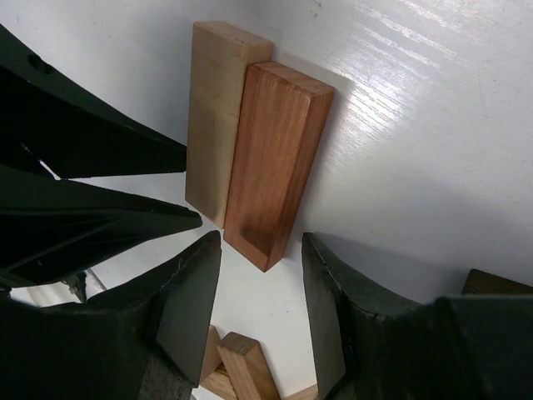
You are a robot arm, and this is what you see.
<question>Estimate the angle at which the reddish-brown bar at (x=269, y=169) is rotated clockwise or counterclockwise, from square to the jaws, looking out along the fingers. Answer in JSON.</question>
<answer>{"direction": "CW", "degrees": 12}</answer>
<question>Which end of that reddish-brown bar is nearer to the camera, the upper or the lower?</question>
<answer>upper</answer>
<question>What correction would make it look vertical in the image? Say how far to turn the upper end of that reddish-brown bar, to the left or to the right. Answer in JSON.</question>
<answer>{"turn": "left", "degrees": 13}</answer>
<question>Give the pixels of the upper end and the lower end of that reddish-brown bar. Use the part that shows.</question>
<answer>(x=292, y=66) and (x=247, y=267)</answer>
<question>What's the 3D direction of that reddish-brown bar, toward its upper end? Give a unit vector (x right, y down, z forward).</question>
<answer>x=0.18, y=-0.78, z=-0.60</answer>
